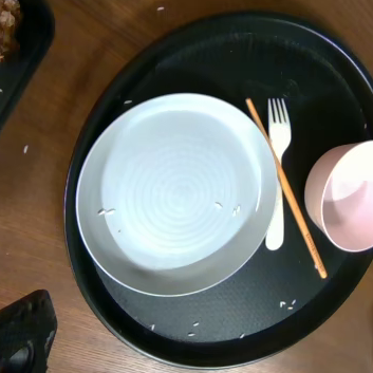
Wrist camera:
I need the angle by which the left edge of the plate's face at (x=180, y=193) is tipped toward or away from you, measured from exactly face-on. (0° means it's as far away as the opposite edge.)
17 degrees toward

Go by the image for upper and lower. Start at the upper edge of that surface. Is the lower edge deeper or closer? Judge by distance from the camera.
deeper

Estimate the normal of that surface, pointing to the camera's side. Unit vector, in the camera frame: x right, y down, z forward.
x=0.30, y=0.24, z=-0.92

